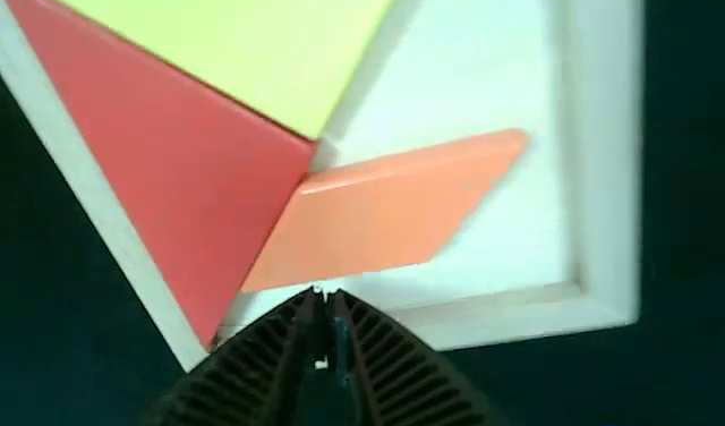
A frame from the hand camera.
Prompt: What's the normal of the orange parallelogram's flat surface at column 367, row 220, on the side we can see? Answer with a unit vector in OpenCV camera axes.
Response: [-0.11, 0.48, -0.87]

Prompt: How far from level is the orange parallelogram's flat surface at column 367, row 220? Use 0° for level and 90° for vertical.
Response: 1 deg

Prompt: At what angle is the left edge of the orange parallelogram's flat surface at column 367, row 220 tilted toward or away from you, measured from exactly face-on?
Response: 6 deg away from me

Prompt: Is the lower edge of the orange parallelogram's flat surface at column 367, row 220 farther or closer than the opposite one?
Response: farther

